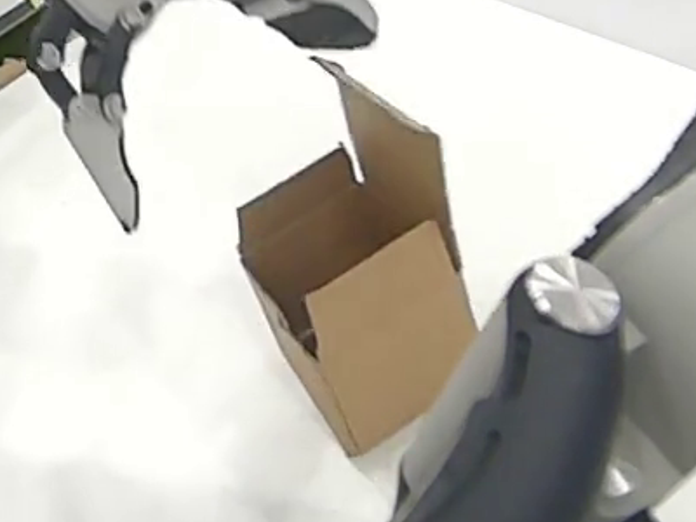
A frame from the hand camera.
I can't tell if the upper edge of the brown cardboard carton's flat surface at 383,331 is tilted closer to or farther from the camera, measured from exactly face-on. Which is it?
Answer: Closer to the camera
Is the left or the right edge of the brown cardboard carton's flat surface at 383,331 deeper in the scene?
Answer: The right edge
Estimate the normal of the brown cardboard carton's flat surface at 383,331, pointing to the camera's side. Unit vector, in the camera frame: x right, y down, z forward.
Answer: x=0.50, y=0.56, z=-0.67
